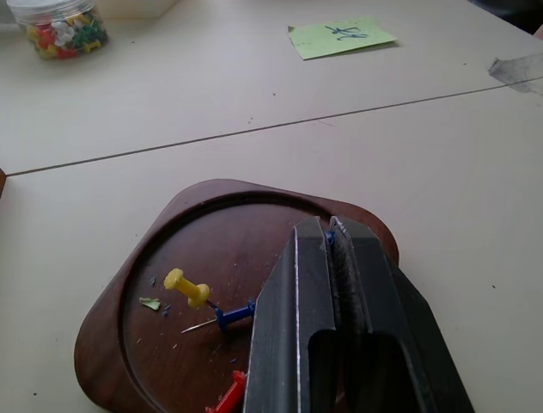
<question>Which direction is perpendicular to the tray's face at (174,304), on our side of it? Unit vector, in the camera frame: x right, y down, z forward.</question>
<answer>x=-0.05, y=-0.65, z=-0.76</answer>
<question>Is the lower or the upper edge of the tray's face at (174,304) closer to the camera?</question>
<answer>lower</answer>
